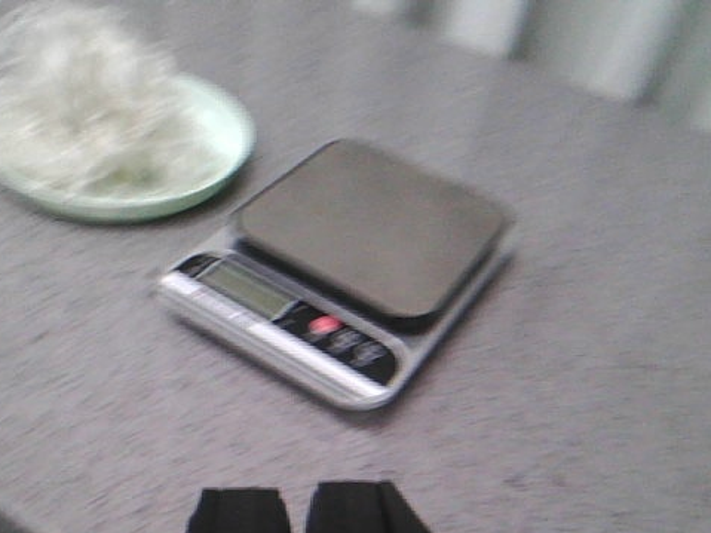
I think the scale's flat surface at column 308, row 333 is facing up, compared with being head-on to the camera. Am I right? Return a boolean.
True
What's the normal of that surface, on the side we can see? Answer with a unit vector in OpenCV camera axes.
(0.12, -0.71, -0.69)
